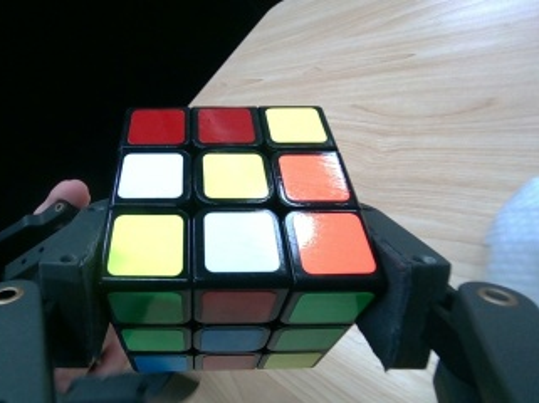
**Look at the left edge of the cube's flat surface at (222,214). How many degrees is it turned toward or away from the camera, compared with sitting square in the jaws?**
0°

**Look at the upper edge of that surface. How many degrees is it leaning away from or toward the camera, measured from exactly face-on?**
away from the camera by 34°

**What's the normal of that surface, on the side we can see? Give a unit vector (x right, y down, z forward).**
(0.17, -0.58, -0.80)

